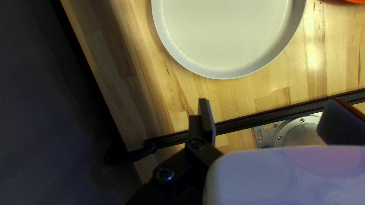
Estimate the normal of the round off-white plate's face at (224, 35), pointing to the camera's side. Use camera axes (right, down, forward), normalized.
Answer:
[-0.03, 0.32, -0.95]
